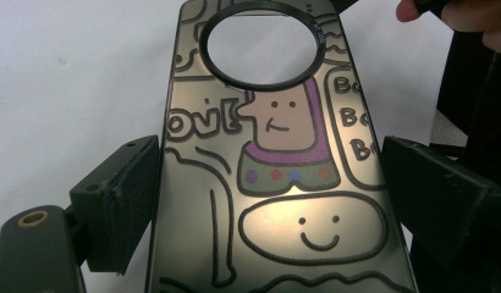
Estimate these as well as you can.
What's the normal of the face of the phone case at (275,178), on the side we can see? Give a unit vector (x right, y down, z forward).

x=0.03, y=-0.44, z=-0.90

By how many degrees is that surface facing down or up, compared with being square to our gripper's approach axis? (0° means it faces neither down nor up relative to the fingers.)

43 deg up

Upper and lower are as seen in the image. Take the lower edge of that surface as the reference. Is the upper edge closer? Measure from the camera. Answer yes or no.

no

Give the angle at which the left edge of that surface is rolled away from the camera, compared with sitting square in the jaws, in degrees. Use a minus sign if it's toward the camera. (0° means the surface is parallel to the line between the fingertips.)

0

